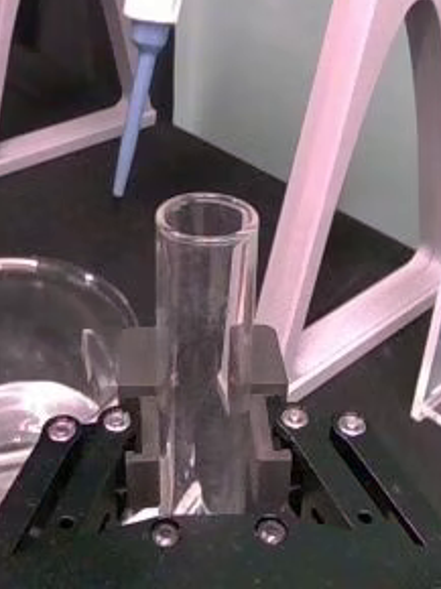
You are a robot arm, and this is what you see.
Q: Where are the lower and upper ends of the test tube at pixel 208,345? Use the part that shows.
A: 208,514 and 208,193
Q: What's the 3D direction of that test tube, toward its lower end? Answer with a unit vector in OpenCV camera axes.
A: (-0.01, 0.88, 0.48)
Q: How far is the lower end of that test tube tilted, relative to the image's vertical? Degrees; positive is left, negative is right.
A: 0
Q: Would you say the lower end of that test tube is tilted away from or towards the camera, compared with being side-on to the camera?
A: away
